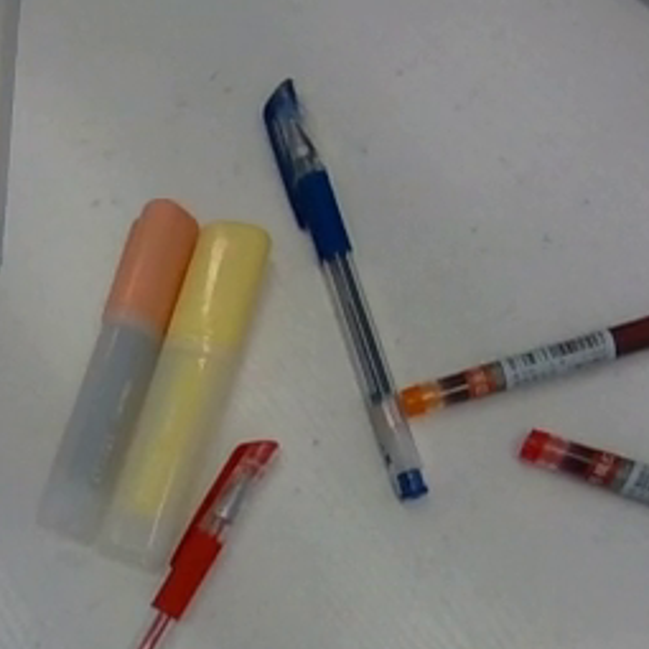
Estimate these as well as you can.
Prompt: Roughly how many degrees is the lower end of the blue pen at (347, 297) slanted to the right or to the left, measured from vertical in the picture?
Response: 19 deg right.

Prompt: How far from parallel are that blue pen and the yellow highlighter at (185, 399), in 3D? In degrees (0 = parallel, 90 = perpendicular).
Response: 34 deg.

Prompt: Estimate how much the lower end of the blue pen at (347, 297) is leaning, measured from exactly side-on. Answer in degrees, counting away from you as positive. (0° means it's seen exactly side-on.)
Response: -20

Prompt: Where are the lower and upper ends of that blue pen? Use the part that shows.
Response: (414, 499) and (275, 86)

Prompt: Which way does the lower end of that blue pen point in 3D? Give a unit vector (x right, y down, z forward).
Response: x=0.32, y=0.89, z=-0.32

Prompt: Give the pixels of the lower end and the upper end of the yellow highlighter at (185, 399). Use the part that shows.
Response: (132, 562) and (243, 222)

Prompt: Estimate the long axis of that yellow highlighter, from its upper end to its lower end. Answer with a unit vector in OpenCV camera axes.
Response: x=-0.26, y=0.93, z=-0.26

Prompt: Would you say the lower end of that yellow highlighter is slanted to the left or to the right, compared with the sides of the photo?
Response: Left.

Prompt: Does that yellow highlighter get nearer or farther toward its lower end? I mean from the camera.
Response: Nearer.

